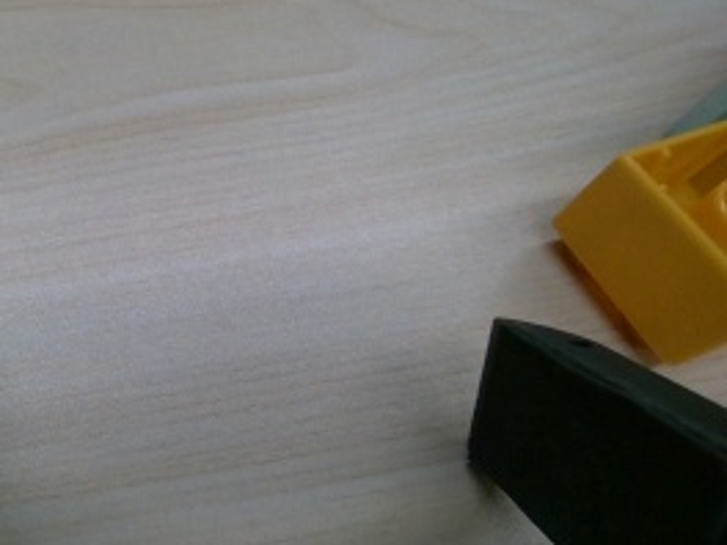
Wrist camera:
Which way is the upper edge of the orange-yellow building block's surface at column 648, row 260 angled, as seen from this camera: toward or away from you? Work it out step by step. Normal (right, down, forward): (-0.81, 0.27, -0.52)
Result: toward me
